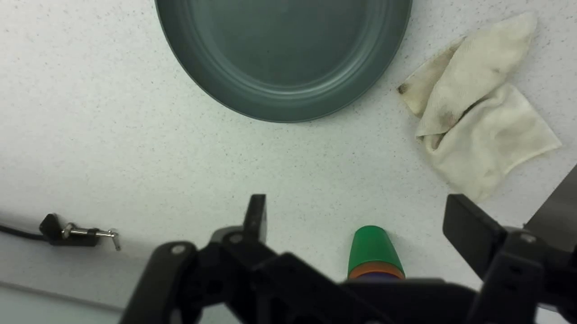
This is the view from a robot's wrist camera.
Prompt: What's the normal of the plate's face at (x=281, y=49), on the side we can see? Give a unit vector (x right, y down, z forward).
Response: (-0.10, 0.50, -0.86)

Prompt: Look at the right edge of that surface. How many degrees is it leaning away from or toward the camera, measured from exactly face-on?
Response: toward by 7°

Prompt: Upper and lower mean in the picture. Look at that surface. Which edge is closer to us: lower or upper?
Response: upper

